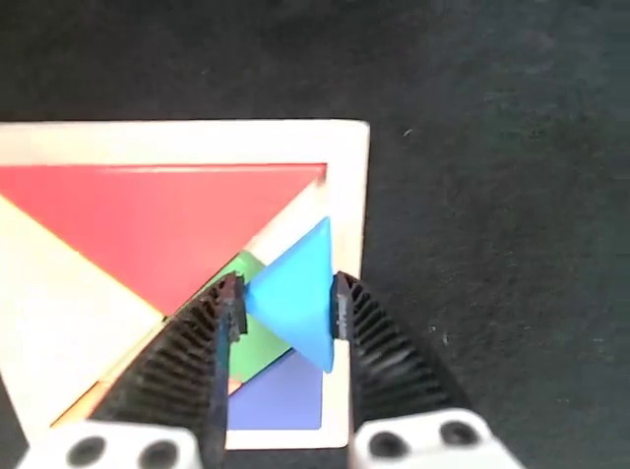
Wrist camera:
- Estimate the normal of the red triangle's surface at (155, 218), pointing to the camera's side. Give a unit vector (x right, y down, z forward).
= [0.07, 0.43, -0.90]
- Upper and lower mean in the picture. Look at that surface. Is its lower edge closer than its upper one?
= no
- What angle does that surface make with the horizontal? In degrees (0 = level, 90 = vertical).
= 1°
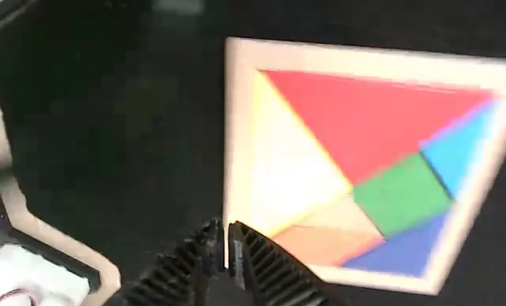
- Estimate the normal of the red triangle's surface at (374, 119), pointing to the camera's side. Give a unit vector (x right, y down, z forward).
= [-0.02, 0.46, -0.89]
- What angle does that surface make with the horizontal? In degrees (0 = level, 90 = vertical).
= 2°
